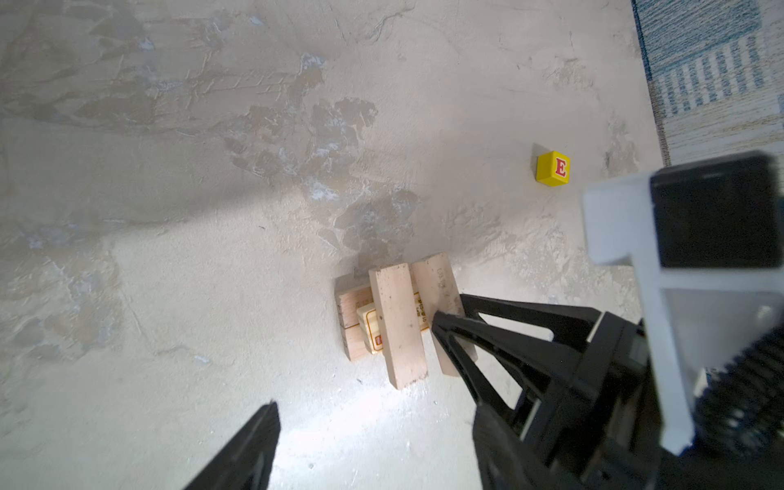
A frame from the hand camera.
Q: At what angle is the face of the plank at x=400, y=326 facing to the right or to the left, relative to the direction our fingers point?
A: 24° to the right
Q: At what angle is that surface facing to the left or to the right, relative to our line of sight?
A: 27° to the right
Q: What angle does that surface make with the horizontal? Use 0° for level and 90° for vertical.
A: 0°
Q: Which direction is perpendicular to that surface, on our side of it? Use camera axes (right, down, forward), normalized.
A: x=0.42, y=-0.03, z=-0.91
